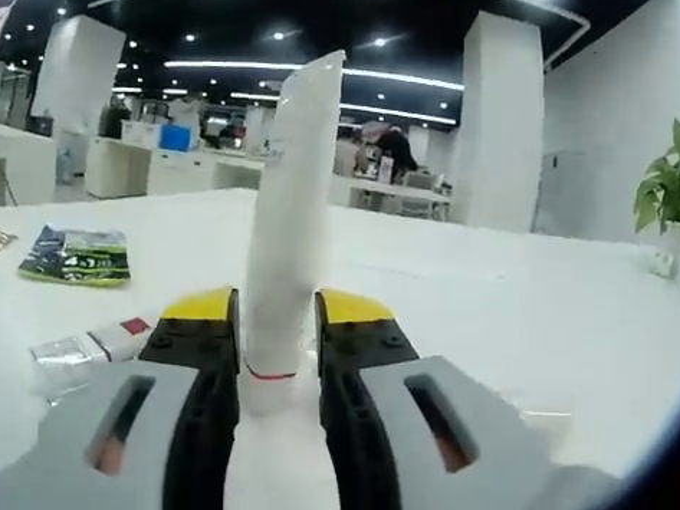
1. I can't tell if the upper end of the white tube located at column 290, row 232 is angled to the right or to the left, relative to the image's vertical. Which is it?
Right.
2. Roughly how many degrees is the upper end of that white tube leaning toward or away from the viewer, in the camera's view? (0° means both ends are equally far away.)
Toward by 19 degrees.
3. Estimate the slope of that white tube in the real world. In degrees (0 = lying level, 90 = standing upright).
88 degrees.
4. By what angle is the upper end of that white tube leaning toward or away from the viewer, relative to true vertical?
Away by 2 degrees.
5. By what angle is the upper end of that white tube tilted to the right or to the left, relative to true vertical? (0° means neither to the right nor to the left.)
0 degrees.
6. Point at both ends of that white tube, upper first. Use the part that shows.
column 318, row 47 and column 256, row 413
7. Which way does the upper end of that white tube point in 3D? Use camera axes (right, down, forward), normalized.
[0.18, -0.95, -0.26]
